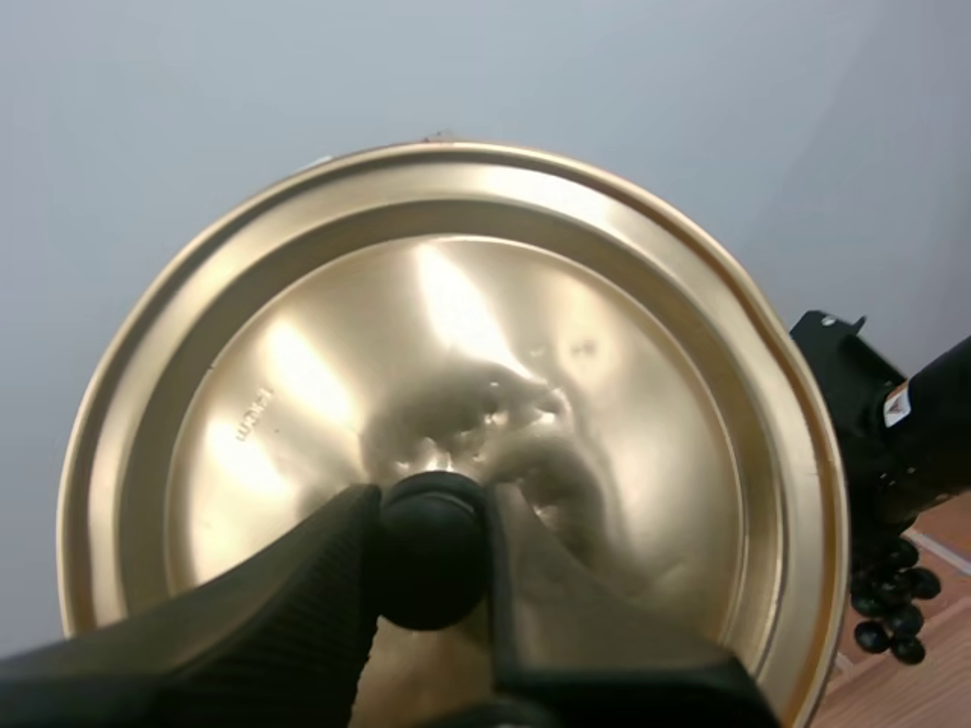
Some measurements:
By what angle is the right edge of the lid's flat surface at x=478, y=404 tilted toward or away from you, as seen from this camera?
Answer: toward by 4 degrees
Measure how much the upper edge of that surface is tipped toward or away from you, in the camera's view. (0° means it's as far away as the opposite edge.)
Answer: 0 degrees
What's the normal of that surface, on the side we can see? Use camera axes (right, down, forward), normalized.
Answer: x=-0.06, y=-0.06, z=-1.00
